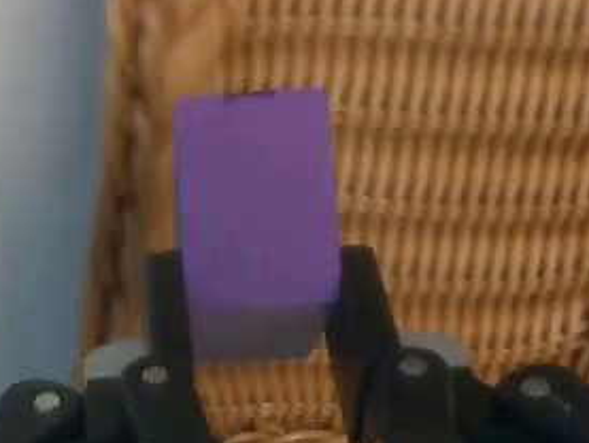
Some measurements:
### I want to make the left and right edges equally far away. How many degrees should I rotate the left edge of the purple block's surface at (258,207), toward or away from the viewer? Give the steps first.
Normal (right, down, forward): x=0.15, y=-0.40, z=-0.91
Result: turn it away from the viewer by 8 degrees

